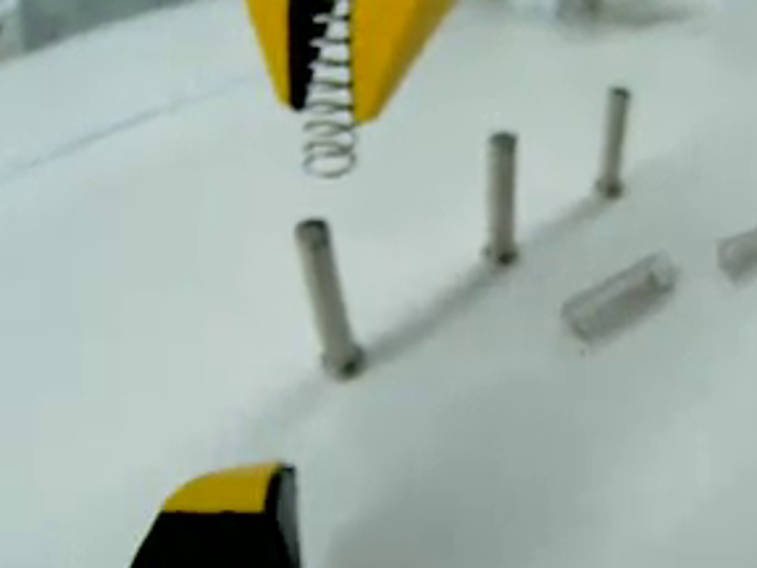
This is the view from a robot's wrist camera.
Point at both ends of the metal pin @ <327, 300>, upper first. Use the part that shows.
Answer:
<309, 221> and <349, 378>
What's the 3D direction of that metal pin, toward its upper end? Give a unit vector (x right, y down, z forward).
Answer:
(-0.13, -0.77, -0.63)
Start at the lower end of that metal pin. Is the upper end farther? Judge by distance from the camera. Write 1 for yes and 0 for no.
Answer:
0
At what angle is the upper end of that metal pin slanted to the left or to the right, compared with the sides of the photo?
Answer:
left by 14 degrees
